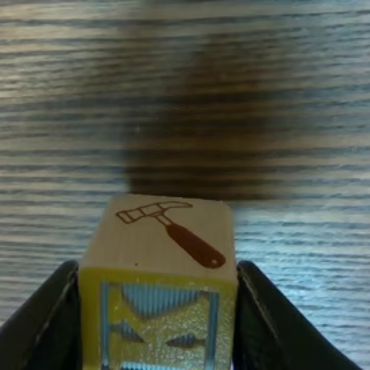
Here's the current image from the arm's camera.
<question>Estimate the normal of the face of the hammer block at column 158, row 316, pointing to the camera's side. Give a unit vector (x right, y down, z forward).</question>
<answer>(-0.02, 0.31, -0.95)</answer>
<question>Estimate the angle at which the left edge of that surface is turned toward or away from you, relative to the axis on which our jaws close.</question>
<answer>away by 4 deg</answer>
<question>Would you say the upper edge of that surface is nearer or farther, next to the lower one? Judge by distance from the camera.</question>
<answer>nearer</answer>
